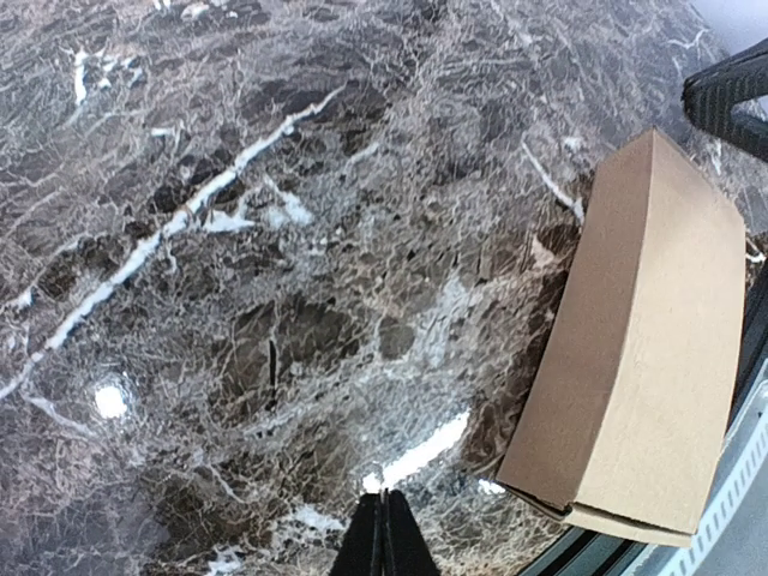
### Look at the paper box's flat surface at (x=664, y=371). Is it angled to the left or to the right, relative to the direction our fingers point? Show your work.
Normal (right, down, forward): x=0.24, y=-0.20, z=-0.95
Fingers: x=-0.02, y=-0.40, z=0.92
Result: to the right

